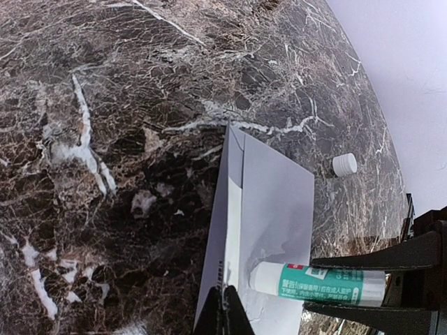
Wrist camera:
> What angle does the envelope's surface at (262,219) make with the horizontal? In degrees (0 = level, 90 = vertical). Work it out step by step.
Normal (right, down, forward): (0.62, -0.22, -0.75)
Up: (0.59, -0.21, -0.78)
Result: 2 degrees
